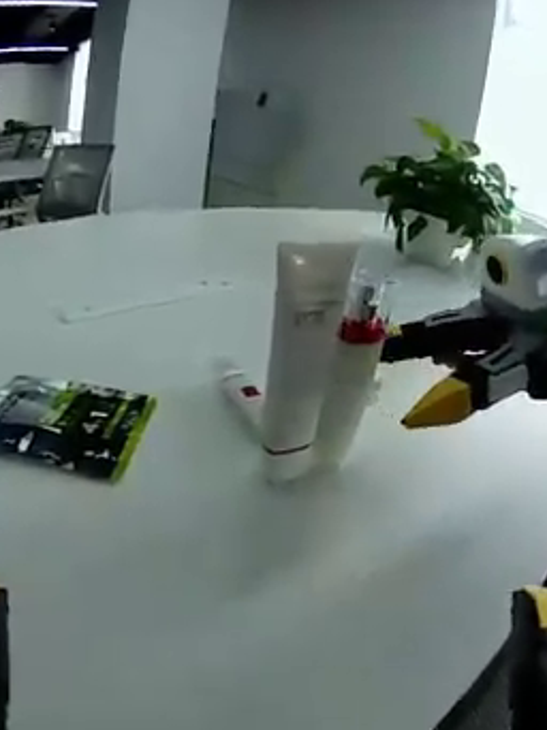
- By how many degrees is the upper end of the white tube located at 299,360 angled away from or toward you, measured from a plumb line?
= 1 degree away from me.
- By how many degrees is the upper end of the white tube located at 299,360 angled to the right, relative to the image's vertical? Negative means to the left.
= 9
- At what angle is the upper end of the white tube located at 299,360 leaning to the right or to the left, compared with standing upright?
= 2 degrees to the left.
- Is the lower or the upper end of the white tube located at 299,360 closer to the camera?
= The upper end.
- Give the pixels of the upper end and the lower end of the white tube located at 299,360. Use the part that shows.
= 317,238 and 280,482
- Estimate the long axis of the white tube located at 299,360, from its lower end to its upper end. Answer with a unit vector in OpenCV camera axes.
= (0.11, -0.88, -0.47)
